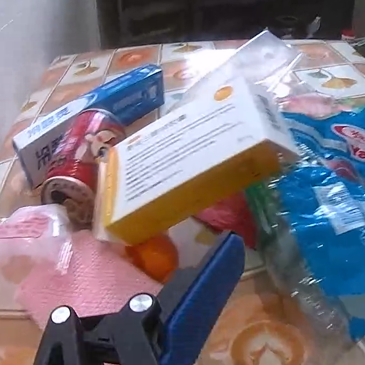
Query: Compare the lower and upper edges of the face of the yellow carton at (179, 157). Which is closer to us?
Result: lower
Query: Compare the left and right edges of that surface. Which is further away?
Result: left
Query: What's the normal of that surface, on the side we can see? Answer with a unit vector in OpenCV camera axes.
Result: x=-0.53, y=-0.54, z=-0.65
